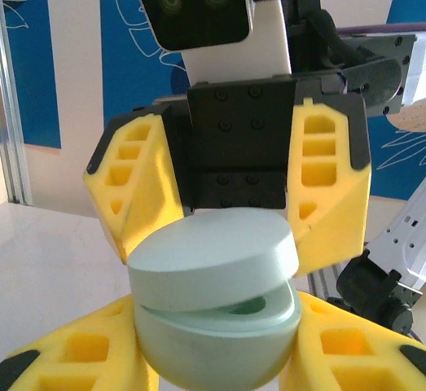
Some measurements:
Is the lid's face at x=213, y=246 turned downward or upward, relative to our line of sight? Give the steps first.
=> Normal (right, down, forward): (-0.18, -0.96, -0.24)
Result: upward
